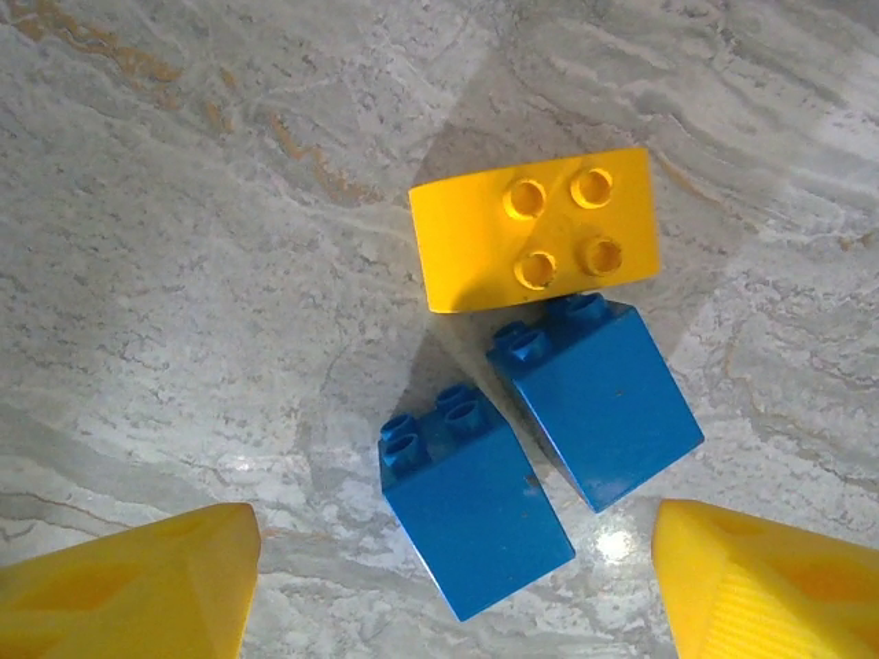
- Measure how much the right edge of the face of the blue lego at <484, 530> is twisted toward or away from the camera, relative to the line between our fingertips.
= 7° away.
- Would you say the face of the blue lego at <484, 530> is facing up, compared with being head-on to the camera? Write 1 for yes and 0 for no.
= 0
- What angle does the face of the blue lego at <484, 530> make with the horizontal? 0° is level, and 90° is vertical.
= 2°.
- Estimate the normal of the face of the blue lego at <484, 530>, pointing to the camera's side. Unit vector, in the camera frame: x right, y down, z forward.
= (0.10, 0.13, -0.99)
